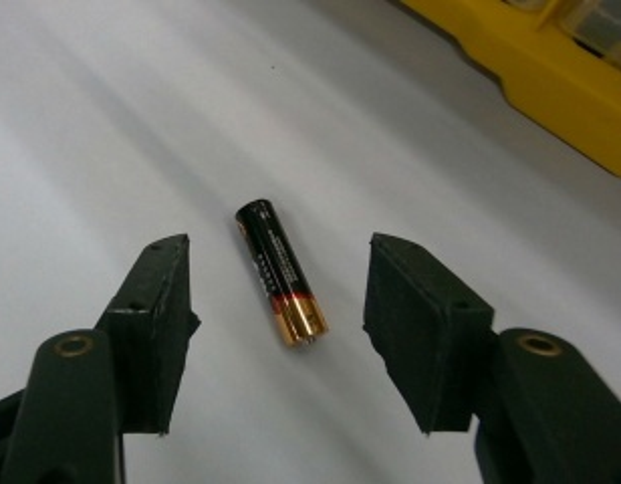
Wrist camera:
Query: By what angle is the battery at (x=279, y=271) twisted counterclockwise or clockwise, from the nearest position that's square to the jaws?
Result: 25° counterclockwise
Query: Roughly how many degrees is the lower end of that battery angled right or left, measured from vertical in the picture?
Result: 22° right
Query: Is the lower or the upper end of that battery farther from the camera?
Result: the upper end
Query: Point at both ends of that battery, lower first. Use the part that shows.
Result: (x=308, y=342) and (x=251, y=202)
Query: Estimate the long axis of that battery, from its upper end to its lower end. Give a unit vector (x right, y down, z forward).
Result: [0.38, 0.89, -0.26]
